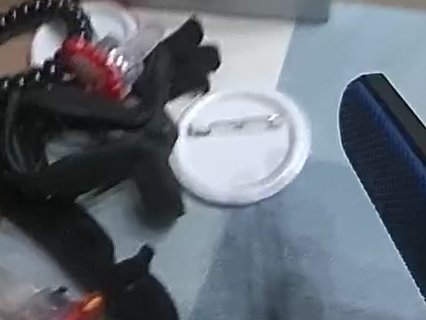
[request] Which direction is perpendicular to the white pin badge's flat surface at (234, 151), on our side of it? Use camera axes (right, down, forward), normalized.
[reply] x=-0.09, y=-0.47, z=-0.88
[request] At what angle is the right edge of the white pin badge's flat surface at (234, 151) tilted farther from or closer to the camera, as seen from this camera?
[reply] closer by 4 degrees
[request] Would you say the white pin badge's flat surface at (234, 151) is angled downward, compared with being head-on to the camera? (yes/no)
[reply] no
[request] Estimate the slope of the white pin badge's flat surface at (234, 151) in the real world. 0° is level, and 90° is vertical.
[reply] 1 degree
